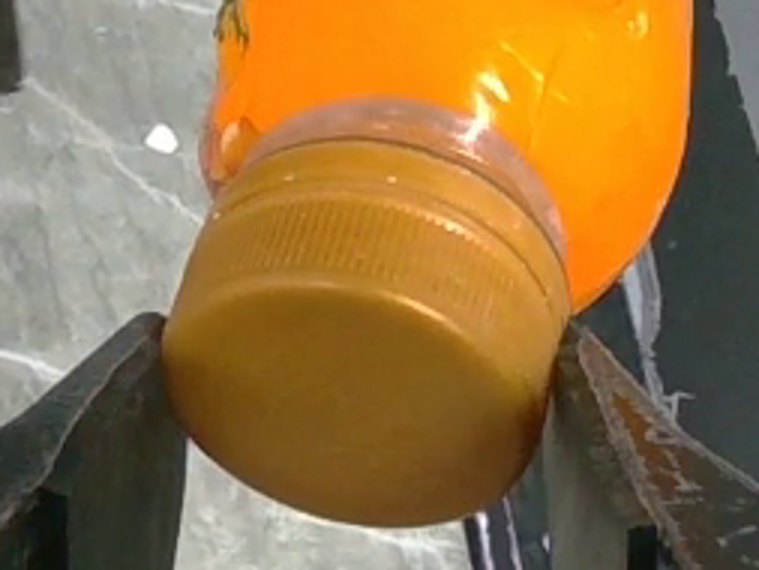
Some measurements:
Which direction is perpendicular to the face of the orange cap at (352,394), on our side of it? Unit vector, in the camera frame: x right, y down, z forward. [-0.20, 0.67, -0.71]
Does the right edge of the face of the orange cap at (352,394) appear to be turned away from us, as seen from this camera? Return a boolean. false
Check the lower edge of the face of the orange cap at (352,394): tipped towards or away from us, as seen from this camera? away from us
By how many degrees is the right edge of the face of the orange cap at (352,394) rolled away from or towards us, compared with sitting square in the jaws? towards us by 10 deg
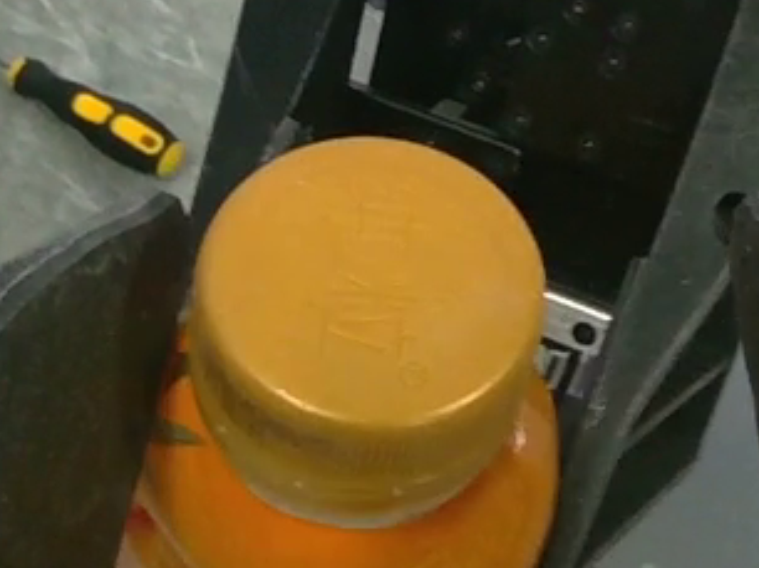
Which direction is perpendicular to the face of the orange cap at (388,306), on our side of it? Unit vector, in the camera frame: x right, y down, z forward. [0.09, -0.54, -0.84]
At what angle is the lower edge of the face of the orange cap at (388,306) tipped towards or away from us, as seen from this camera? towards us by 32 deg
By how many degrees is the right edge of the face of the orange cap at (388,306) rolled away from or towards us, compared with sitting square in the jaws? away from us by 10 deg
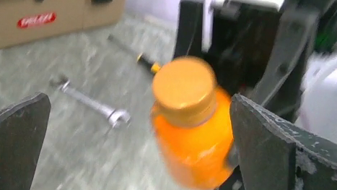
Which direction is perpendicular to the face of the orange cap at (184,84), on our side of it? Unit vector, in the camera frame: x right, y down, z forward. [-0.16, -0.54, -0.82]
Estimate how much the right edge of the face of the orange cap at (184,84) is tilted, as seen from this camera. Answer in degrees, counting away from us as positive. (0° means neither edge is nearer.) -9
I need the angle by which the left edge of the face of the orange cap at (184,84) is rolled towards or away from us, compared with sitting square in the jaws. away from us by 12 deg
